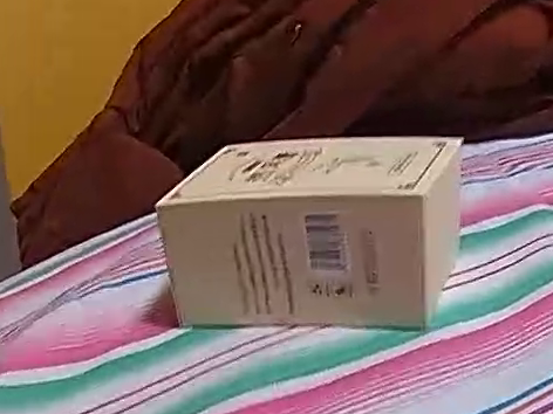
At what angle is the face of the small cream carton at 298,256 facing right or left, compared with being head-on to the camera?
24° left
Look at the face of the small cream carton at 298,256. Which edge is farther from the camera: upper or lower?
lower
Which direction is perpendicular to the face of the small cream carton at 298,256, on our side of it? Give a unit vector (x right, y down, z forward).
(-0.39, 0.39, -0.83)
